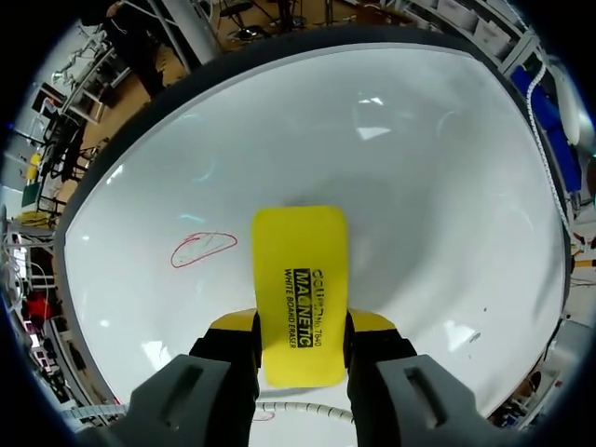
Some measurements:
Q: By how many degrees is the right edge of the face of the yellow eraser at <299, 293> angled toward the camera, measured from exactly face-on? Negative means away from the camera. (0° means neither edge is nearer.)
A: 0
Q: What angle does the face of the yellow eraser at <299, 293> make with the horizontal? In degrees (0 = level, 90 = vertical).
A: 6 degrees.
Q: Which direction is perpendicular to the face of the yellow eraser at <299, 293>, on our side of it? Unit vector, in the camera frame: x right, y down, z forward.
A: [0.00, -0.07, -1.00]
